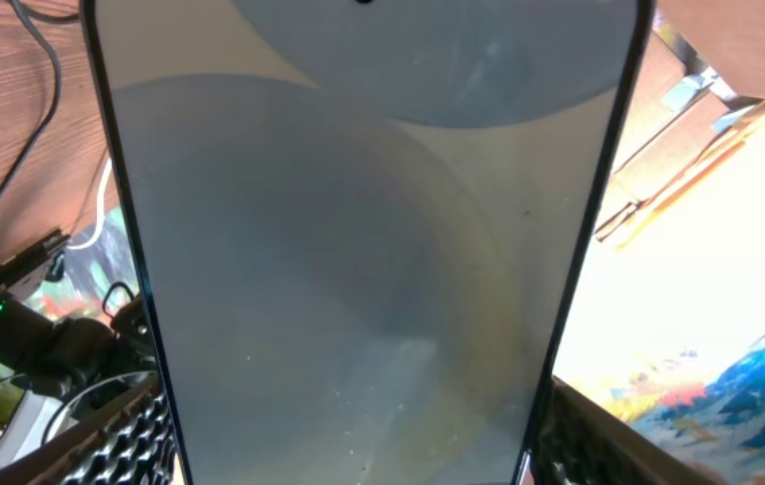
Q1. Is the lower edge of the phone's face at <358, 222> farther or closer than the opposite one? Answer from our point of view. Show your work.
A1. Normal (right, down, forward): (0.06, 0.38, -0.92)
Result: farther

